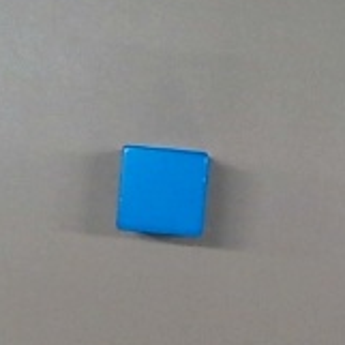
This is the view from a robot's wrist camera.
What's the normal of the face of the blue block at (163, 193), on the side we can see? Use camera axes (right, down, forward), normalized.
x=-0.03, y=-0.04, z=-1.00

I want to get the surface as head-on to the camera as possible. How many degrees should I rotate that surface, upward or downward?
Turn it 1° down.

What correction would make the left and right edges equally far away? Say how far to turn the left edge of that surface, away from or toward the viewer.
Turn it 2° toward the viewer.

